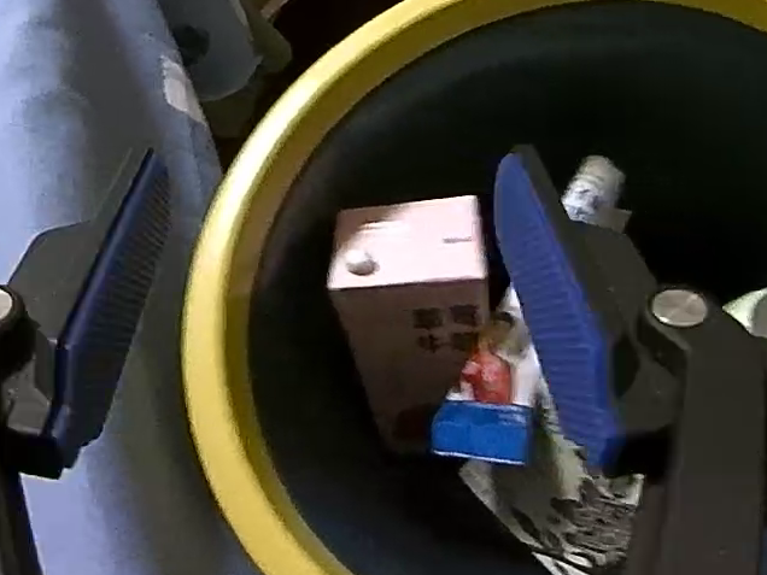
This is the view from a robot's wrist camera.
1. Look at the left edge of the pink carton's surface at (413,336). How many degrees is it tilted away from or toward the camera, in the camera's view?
away by 4 degrees
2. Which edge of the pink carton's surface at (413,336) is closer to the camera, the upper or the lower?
upper
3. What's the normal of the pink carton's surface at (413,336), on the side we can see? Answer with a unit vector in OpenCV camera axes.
x=-0.07, y=0.77, z=-0.64
